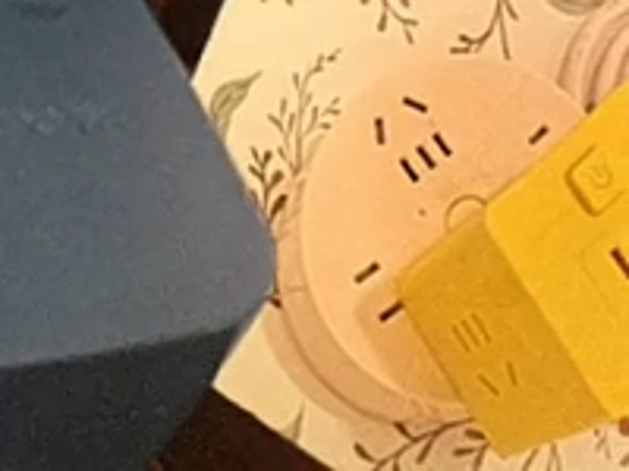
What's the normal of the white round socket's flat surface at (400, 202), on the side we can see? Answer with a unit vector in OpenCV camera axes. (0.23, -0.29, -0.93)
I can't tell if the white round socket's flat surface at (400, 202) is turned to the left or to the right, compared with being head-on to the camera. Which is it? to the right
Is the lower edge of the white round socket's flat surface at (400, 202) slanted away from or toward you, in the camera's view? toward me
